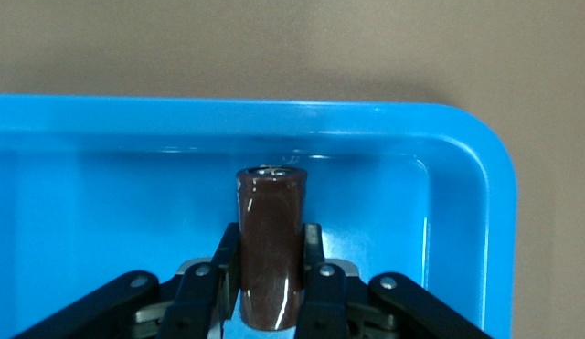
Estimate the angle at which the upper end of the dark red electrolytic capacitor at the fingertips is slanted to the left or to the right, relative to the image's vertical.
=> To the left by 1°.
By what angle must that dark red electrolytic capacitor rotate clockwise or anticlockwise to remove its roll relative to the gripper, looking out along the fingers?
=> 0°.
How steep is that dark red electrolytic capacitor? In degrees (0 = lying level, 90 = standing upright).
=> 2°.
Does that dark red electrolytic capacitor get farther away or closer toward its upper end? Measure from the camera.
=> Closer.
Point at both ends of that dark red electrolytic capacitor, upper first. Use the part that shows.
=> 270,166 and 273,330
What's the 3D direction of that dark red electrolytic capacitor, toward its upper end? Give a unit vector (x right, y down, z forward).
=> (-0.01, -0.99, -0.11)
